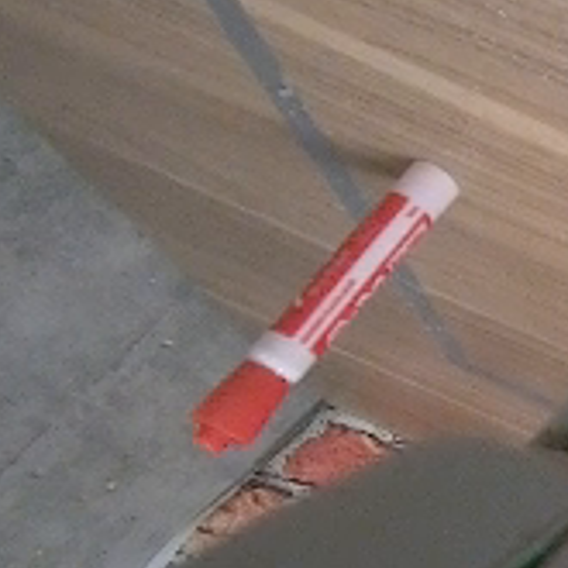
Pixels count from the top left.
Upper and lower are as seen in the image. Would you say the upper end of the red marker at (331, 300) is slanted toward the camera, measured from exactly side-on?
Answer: nope
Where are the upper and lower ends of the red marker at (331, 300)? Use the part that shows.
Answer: (443, 170) and (202, 448)
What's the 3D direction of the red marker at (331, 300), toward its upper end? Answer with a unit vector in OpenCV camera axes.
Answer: [0.58, -0.77, 0.26]
